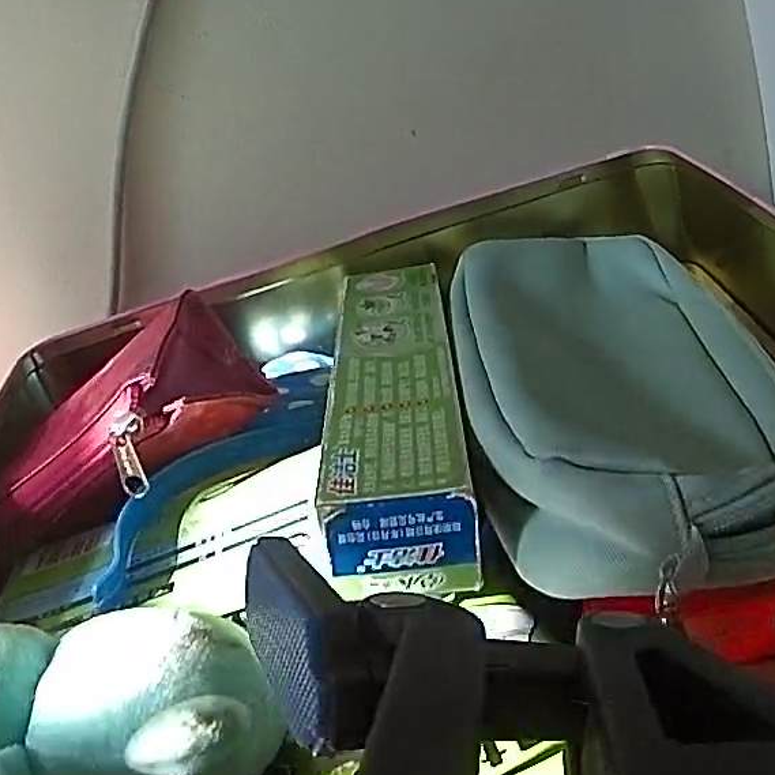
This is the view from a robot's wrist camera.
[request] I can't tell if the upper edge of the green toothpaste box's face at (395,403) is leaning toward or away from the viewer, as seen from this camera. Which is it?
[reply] away
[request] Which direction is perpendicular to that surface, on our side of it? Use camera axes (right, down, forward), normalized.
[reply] [-0.12, -0.92, -0.39]
